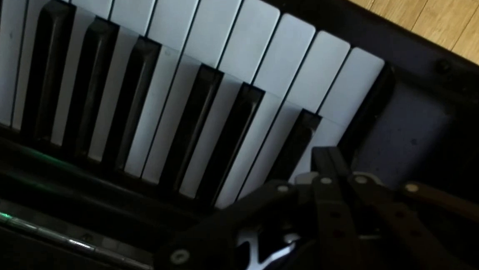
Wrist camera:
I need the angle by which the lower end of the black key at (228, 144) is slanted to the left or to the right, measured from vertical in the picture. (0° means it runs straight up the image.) 23 degrees left
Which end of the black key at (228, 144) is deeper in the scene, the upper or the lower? Lower
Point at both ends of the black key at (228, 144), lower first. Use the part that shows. (203, 204) and (253, 86)
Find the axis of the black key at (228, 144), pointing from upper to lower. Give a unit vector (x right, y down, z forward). (-0.36, 0.84, 0.40)
